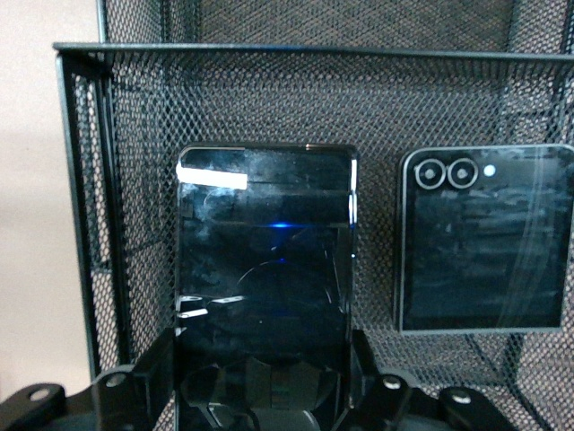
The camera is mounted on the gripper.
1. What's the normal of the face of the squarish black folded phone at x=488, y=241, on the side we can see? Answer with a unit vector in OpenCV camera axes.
[-0.03, 0.17, -0.99]
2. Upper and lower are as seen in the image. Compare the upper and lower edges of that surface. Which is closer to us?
The upper edge.
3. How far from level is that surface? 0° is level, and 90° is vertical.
1°.
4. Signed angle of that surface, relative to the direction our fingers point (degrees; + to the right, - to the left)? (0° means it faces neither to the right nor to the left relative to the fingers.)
-2
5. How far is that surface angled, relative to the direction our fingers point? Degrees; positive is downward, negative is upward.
3
